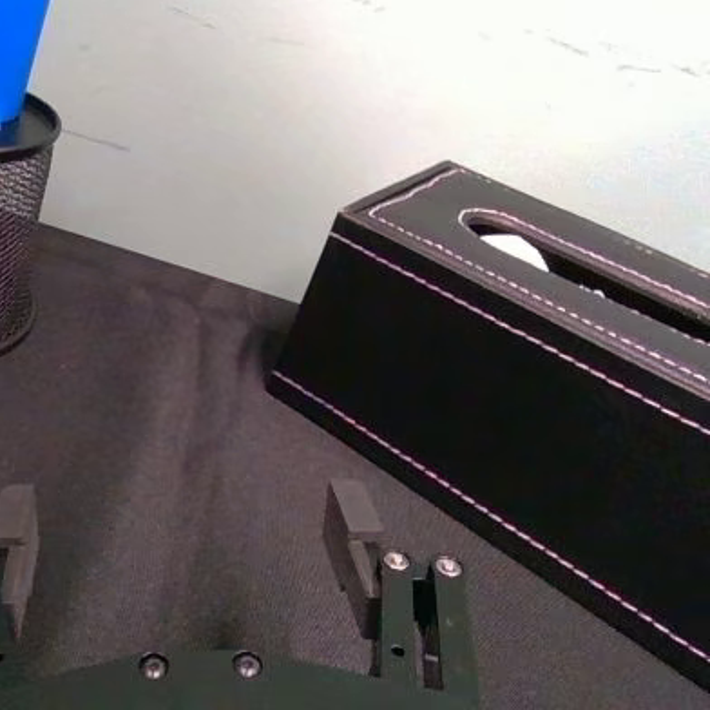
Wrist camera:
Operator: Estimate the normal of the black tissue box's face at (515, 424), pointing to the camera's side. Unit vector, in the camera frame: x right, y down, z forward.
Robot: [-0.42, 0.38, -0.82]
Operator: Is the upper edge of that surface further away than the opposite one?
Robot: No.
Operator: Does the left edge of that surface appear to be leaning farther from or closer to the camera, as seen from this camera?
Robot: Farther.
